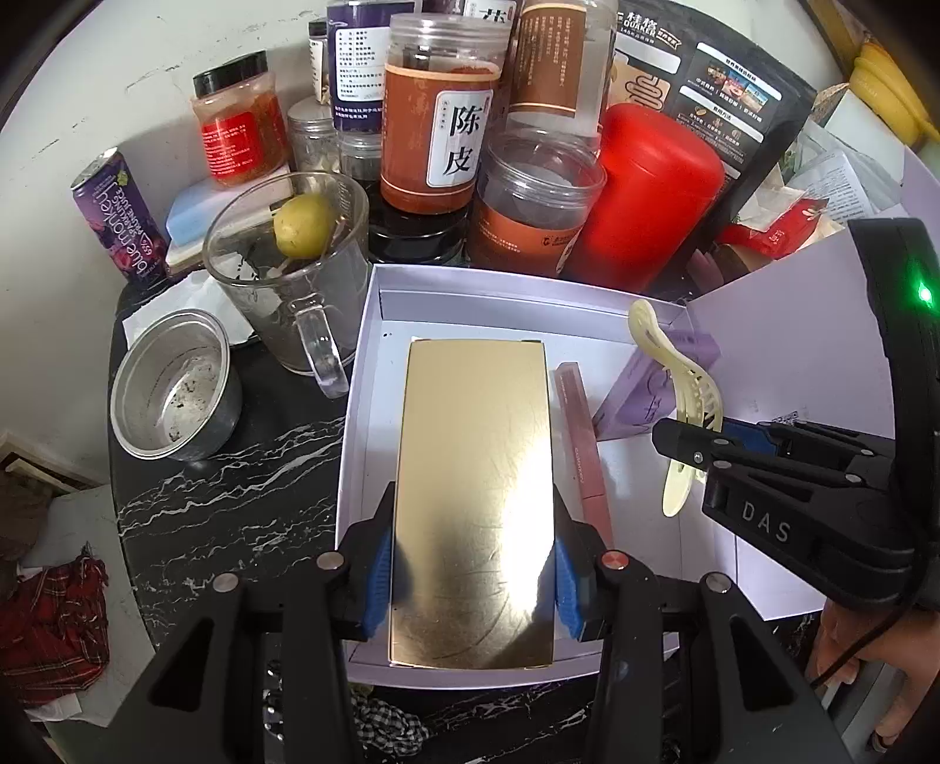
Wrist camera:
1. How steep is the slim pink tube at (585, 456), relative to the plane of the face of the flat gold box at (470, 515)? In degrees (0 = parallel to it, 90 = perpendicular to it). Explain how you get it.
Ends: lower (602, 550); upper (563, 362)
Axis, upper to lower (right, down, forward): [0.11, 0.88, -0.45]
Other normal: [0.01, -0.41, -0.91]
Result: 3°.
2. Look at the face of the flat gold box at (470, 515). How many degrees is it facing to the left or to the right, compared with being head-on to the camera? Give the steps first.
Normal (right, down, forward): [0.01, -0.41, -0.91]
Result: 1° to the right.
